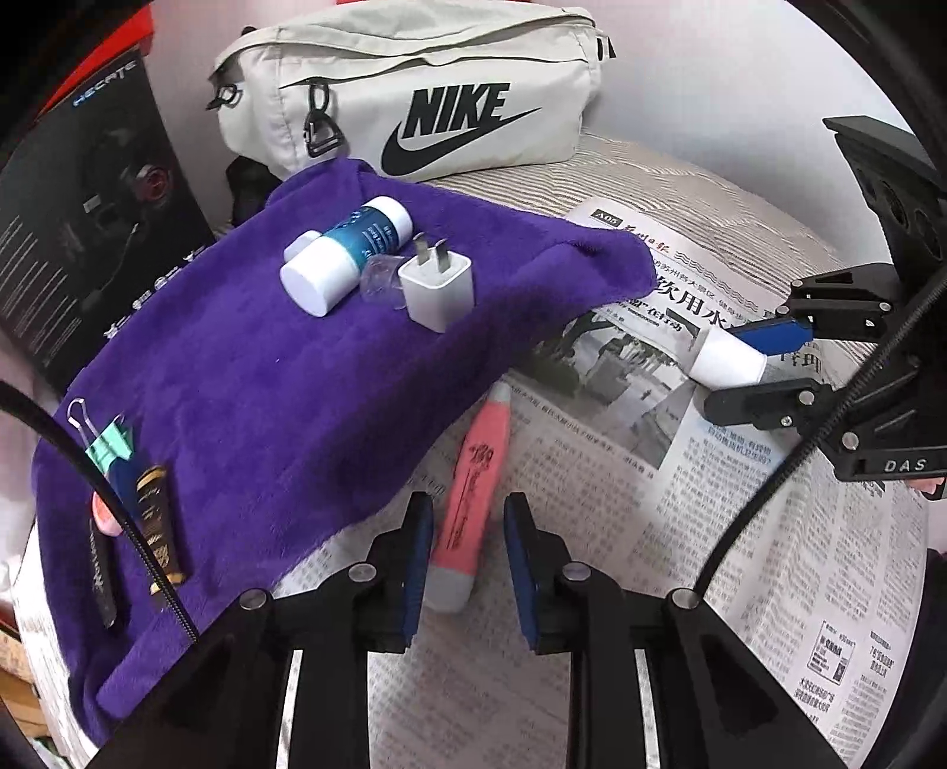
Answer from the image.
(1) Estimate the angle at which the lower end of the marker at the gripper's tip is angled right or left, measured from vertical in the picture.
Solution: 14 deg left
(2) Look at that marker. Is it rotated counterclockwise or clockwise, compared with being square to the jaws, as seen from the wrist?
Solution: Clockwise
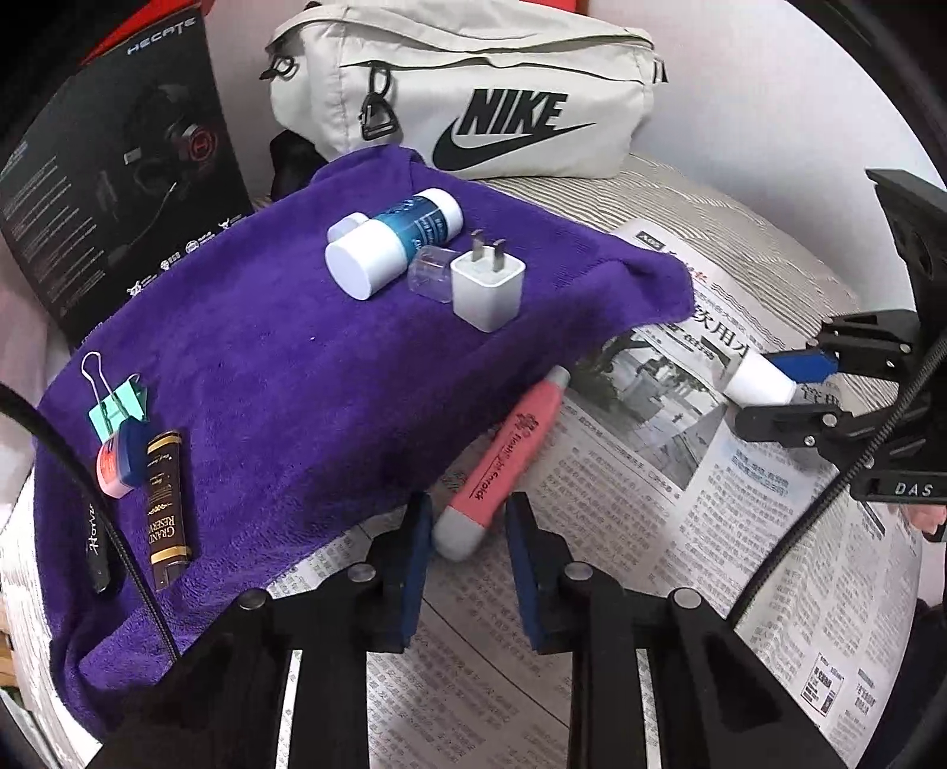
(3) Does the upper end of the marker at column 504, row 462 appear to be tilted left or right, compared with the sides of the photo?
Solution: Right
